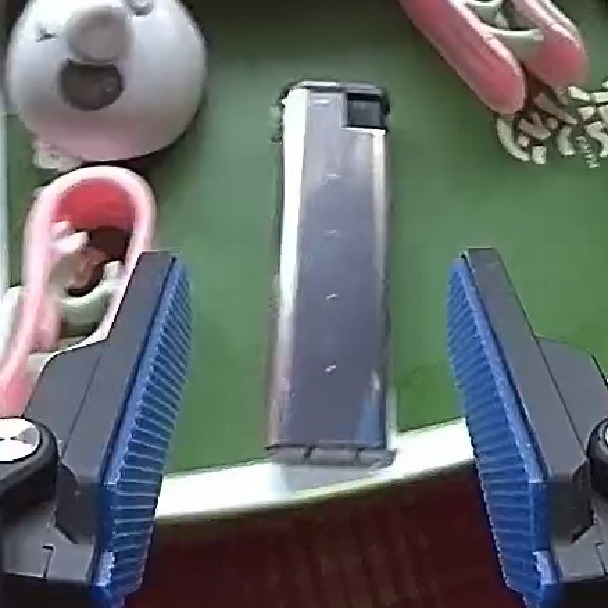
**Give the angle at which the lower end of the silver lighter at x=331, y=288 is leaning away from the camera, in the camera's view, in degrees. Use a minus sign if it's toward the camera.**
-25

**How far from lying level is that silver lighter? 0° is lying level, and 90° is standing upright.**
1 degree.

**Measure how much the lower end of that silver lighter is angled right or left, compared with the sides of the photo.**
2 degrees left.

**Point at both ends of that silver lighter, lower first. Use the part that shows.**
x=324, y=495 and x=337, y=80

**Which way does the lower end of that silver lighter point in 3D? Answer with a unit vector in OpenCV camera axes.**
x=-0.04, y=0.92, z=-0.38

